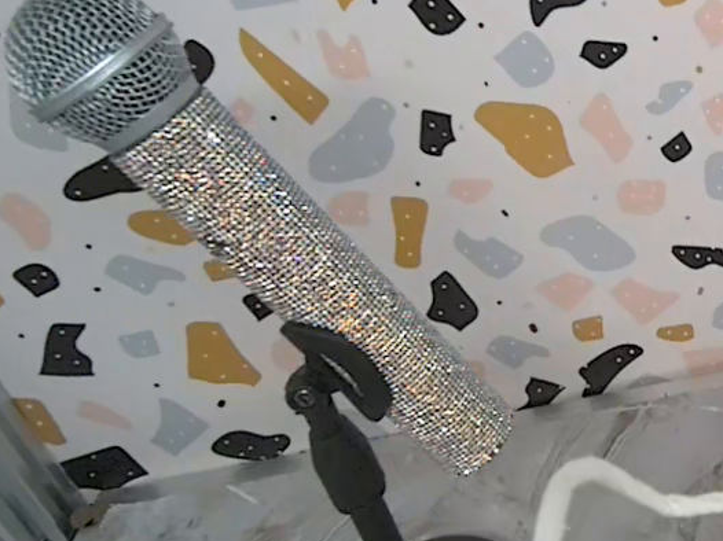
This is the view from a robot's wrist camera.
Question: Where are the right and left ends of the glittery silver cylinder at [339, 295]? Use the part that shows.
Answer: [500, 447] and [154, 122]

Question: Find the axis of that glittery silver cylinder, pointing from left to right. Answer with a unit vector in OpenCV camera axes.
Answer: [0.67, 0.68, 0.29]

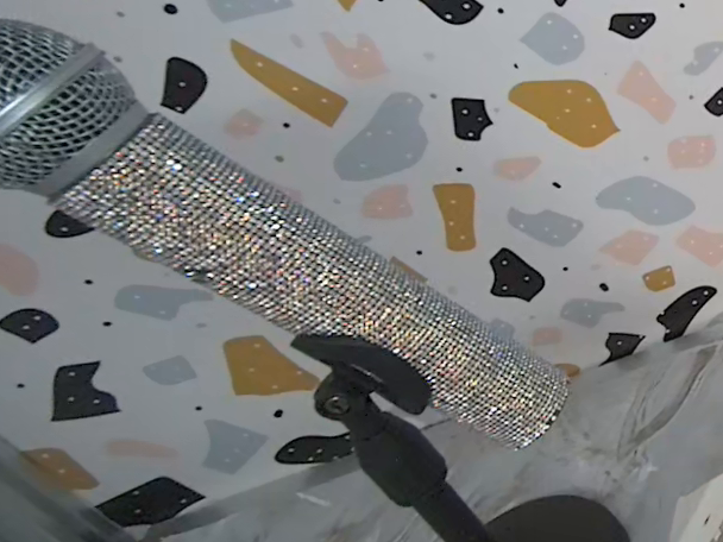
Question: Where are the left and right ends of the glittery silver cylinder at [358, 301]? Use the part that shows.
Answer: [98, 163] and [560, 409]

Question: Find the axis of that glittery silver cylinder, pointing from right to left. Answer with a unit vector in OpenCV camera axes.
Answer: [-0.79, -0.56, -0.24]

